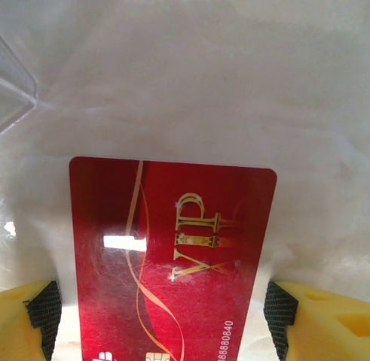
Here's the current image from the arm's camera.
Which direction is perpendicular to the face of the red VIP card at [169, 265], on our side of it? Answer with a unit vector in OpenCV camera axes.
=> [0.04, 0.37, -0.93]
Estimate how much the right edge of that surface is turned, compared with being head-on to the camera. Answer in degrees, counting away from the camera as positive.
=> 0
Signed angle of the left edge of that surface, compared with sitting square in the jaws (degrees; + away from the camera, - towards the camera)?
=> 2
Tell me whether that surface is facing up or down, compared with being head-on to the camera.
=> Down
